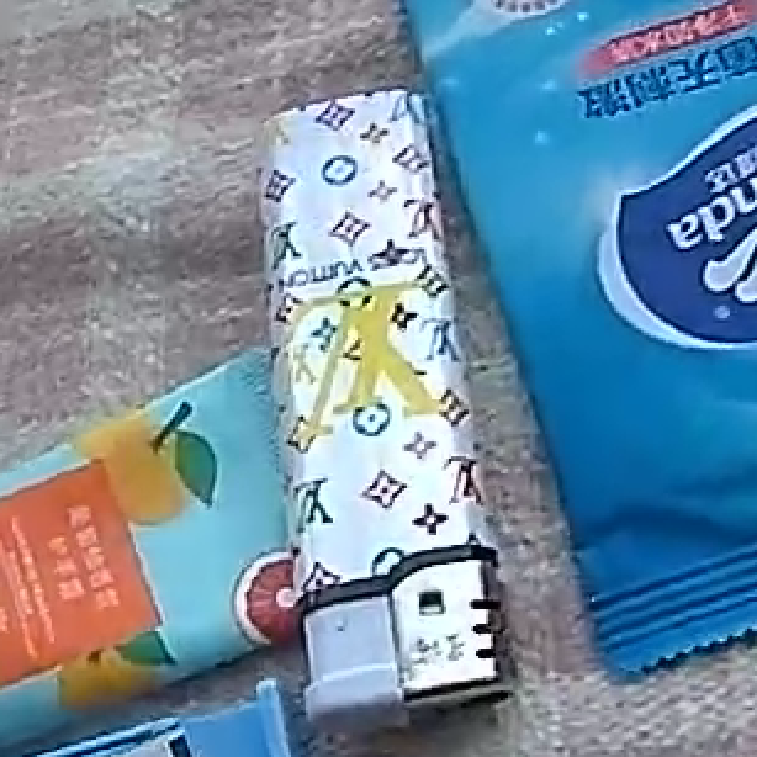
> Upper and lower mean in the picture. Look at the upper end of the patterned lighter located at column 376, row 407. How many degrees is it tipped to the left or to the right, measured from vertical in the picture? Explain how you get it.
Ends: upper column 345, row 95; lower column 409, row 718
Result: 6° left
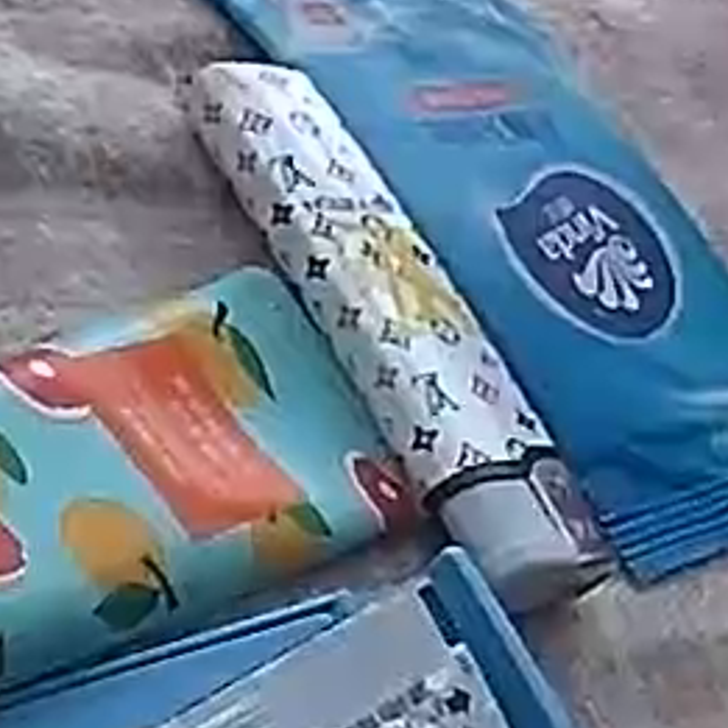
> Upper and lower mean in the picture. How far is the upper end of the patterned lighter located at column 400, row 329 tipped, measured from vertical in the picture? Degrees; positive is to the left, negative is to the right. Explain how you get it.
Ends: upper column 220, row 59; lower column 561, row 611
Result: 32
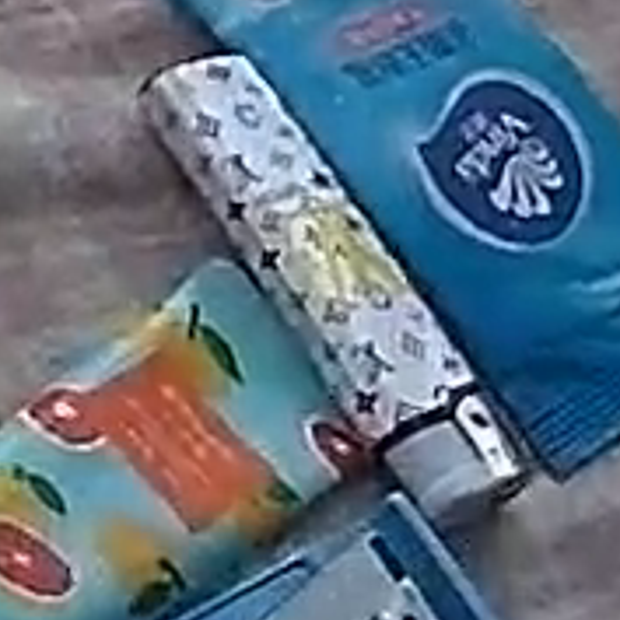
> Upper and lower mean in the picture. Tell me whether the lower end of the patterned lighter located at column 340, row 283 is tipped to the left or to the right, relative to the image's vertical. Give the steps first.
Ends: lower column 489, row 515; upper column 183, row 56
Result: right
